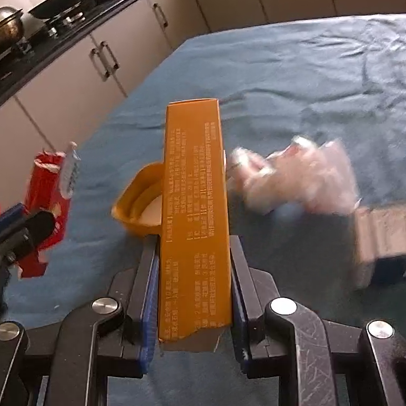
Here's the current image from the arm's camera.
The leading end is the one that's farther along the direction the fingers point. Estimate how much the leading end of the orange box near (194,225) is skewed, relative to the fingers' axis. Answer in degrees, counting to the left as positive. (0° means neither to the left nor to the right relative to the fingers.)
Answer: -1
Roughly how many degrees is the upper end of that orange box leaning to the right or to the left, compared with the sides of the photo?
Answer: 0 degrees
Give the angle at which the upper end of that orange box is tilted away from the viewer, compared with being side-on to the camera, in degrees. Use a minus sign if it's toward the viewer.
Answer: 33
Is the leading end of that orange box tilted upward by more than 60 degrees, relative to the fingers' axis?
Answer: no
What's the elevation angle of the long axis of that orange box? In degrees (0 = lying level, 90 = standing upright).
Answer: 10 degrees
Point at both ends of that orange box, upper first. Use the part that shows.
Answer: (194,98) and (193,351)
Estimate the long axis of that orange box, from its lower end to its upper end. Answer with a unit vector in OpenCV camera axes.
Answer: x=-0.01, y=-0.85, z=0.52
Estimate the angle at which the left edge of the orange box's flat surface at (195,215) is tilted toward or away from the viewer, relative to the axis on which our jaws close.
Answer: 8 degrees away
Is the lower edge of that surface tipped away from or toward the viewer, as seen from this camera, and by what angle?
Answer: 29 degrees toward
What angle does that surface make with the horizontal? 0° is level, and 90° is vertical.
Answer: 18 degrees
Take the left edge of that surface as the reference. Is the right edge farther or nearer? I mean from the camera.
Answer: nearer
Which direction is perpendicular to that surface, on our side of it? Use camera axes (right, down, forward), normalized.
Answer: x=-0.10, y=-0.52, z=-0.85
